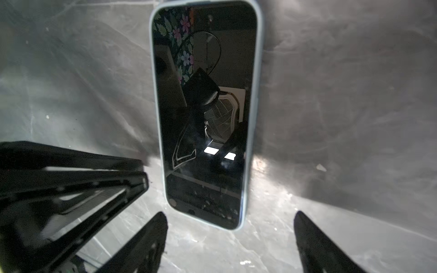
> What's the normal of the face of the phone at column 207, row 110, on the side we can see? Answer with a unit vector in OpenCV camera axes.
x=-0.34, y=0.30, z=-0.89
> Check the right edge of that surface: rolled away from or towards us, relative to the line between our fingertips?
Towards
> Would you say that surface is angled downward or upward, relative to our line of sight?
Down
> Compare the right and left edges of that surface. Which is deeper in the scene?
Left
